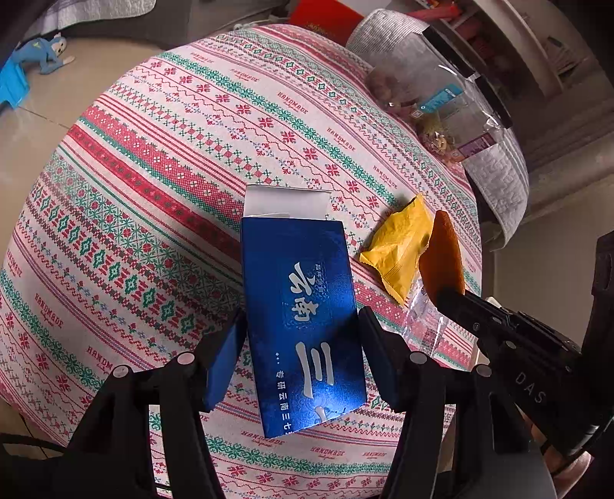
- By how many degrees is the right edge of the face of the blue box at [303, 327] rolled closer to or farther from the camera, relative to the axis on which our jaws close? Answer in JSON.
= {"direction": "farther", "degrees": 18}
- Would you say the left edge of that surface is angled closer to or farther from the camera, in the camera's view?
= Closer
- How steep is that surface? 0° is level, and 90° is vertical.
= 7 degrees
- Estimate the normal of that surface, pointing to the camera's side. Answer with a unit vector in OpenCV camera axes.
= [0.34, -0.30, -0.89]
